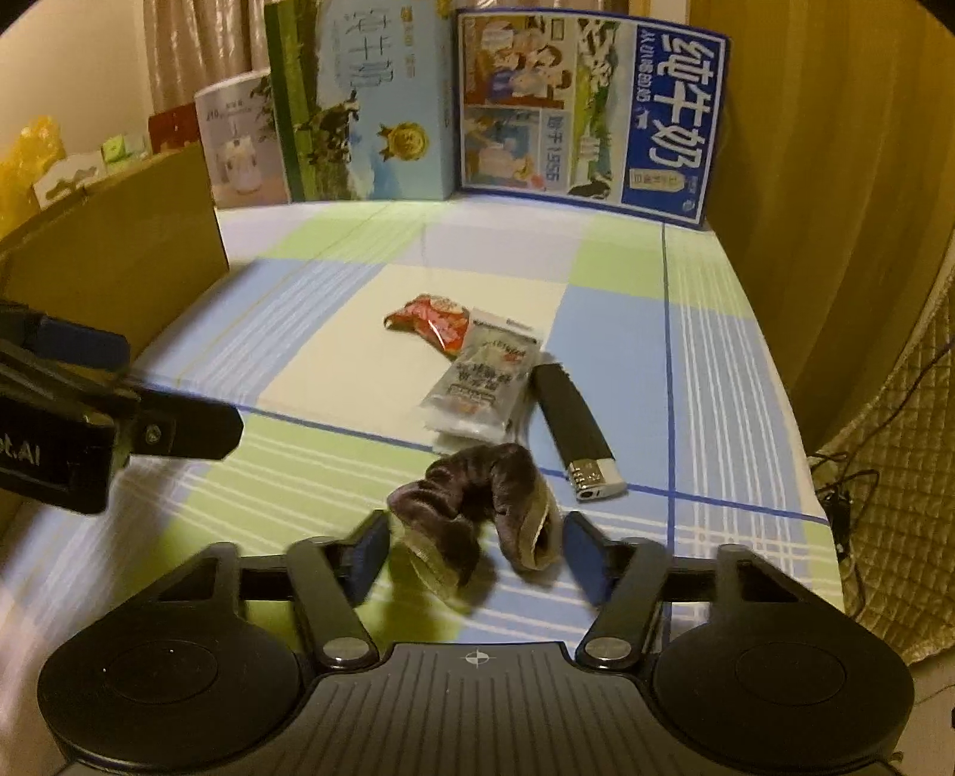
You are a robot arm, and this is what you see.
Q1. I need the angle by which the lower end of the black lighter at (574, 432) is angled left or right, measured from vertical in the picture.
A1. Right by 25°

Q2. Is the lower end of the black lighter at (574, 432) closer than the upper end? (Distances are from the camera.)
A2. Yes

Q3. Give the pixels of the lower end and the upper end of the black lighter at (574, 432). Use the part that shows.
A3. (606, 502) and (540, 363)

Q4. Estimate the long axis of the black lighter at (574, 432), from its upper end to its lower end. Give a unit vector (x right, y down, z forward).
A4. [0.21, 0.67, -0.71]

